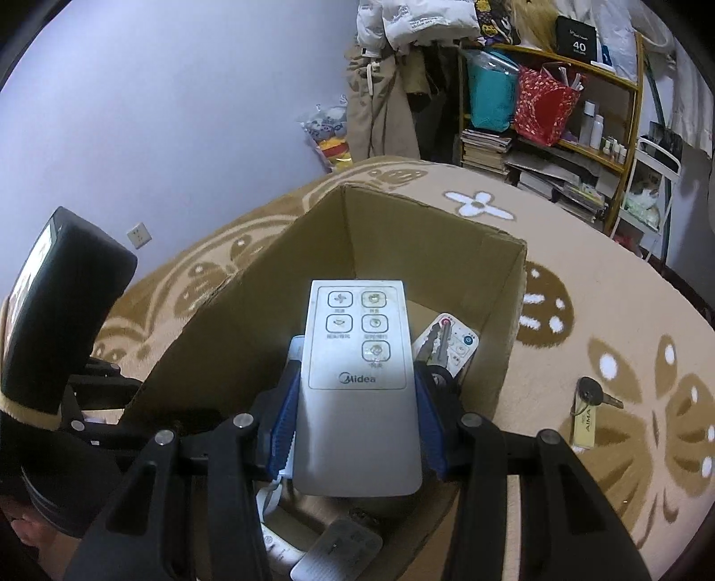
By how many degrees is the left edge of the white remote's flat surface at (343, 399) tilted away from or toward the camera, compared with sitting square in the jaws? 4° toward the camera
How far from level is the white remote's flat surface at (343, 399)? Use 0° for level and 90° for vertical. 14°
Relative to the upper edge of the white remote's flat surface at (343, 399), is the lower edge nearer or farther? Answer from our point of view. nearer
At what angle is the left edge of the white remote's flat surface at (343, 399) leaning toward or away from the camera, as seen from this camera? 2° toward the camera
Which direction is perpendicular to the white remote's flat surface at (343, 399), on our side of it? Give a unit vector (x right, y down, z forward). x=0.09, y=-0.59, z=-0.80
